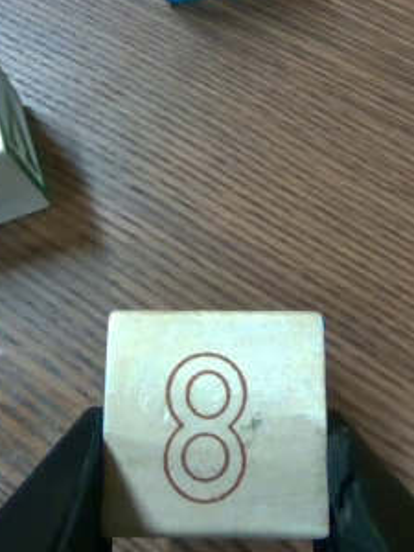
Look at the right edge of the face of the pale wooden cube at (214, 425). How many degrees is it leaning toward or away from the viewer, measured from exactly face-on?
Toward the viewer by 1 degree

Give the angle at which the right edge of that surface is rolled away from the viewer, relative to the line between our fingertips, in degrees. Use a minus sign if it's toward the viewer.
-1

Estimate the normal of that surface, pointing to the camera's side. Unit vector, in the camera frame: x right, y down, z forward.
[-0.03, -0.16, -0.99]

